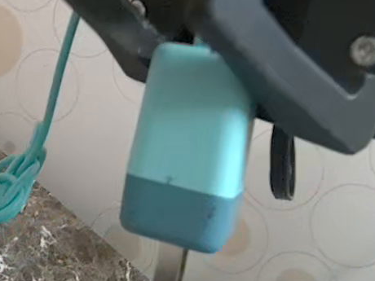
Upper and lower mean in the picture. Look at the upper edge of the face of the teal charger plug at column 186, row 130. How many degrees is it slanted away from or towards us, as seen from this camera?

7 deg away

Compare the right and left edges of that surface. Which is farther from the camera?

left

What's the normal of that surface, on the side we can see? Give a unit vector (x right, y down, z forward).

(-0.14, -0.11, -0.98)

